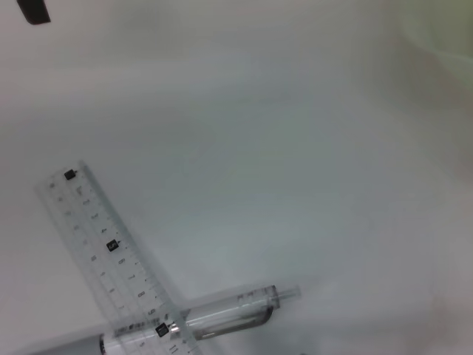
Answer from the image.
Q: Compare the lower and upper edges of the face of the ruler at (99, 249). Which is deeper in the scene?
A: upper
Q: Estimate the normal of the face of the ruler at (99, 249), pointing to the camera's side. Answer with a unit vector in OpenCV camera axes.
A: (0.00, -0.38, -0.93)
